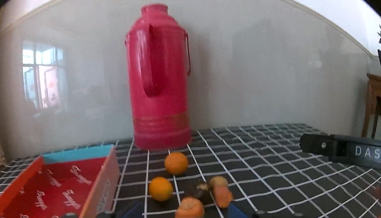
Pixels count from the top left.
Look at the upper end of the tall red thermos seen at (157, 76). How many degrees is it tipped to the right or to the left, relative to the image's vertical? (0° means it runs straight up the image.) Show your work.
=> Ends: upper (154, 3); lower (163, 150)
Result: 4 degrees to the left
